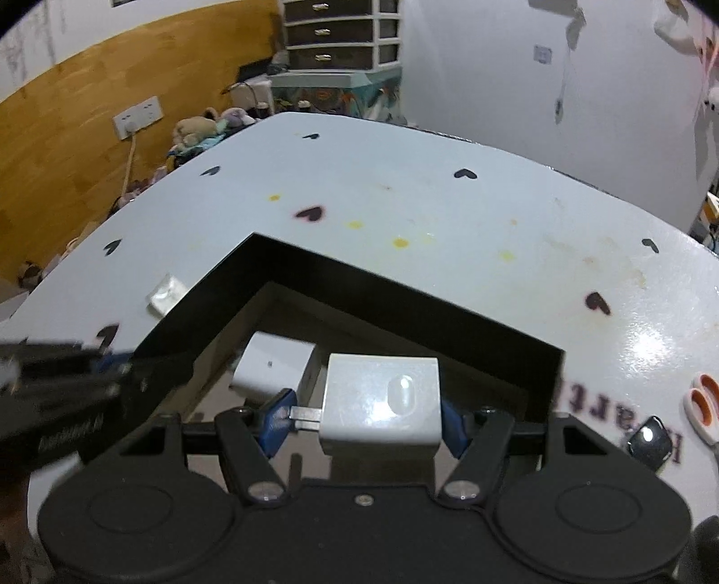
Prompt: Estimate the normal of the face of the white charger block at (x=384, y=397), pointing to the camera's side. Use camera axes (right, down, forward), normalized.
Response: (-0.08, -0.71, -0.70)

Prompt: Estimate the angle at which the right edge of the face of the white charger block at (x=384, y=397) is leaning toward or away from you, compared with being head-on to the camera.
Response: Toward me by 2°.

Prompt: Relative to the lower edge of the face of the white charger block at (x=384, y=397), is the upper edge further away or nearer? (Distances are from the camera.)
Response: Further away.

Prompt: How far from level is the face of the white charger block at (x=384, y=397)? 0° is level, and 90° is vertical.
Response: 4°.

